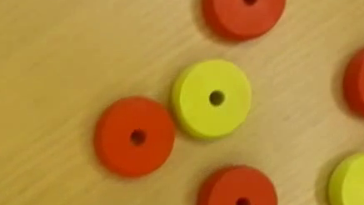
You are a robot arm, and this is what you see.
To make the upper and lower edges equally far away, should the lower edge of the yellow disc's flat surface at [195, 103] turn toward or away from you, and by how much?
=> Turn it 1 degree toward me.
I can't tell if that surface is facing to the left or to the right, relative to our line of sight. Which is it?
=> To the right.
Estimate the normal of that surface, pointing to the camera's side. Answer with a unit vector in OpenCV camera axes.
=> x=0.40, y=0.01, z=-0.92
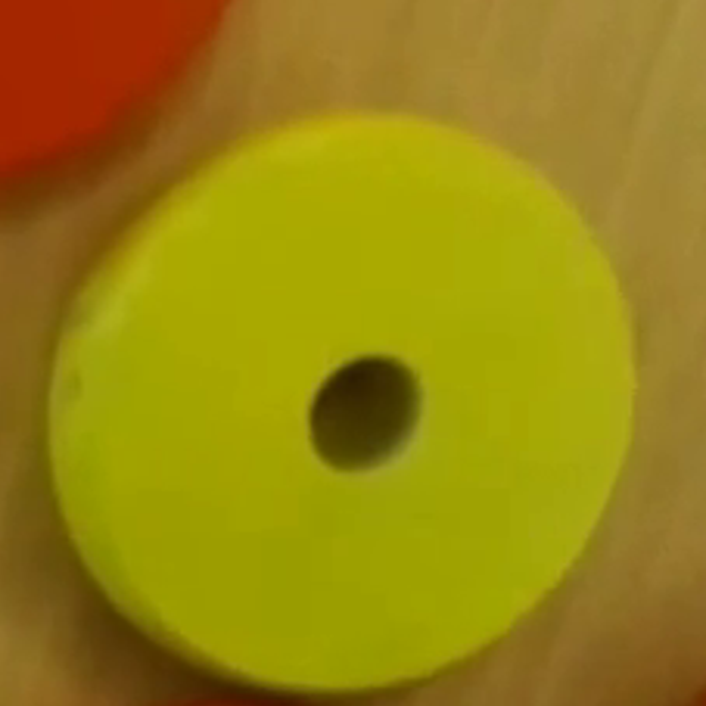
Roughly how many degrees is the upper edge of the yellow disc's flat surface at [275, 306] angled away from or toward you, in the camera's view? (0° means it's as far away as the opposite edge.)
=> 7 degrees toward me.
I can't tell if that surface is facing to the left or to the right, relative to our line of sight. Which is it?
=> To the right.
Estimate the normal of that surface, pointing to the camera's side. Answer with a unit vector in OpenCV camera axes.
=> x=0.33, y=0.14, z=-0.93
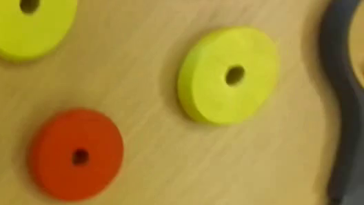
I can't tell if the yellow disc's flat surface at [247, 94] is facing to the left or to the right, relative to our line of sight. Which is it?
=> To the right.
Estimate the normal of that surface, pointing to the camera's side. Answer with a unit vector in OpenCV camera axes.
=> x=0.52, y=0.15, z=-0.84
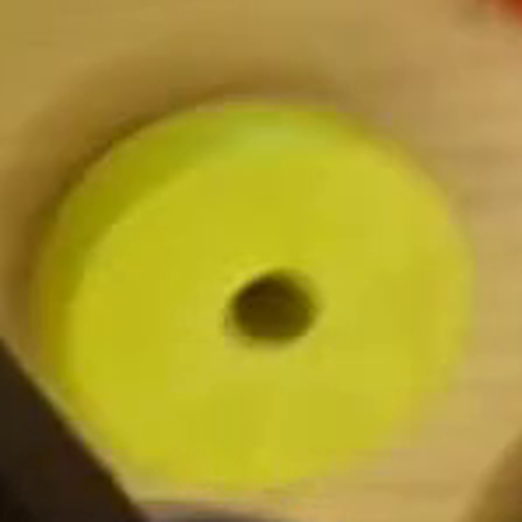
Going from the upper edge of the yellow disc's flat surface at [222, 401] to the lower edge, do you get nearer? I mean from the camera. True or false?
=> False.
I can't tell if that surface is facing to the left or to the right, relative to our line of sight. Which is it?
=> To the right.
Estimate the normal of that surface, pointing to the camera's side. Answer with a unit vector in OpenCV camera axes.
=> x=0.32, y=0.44, z=-0.84
